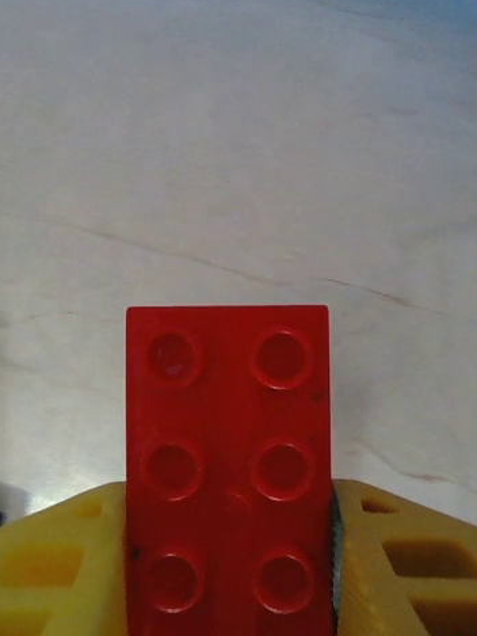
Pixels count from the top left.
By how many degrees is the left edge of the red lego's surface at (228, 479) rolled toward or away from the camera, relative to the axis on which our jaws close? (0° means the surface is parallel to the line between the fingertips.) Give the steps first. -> Normal (right, down, forward): (0.00, -0.06, -1.00)
Line between the fingertips: (1.00, -0.01, 0.02)
Result: 1° away
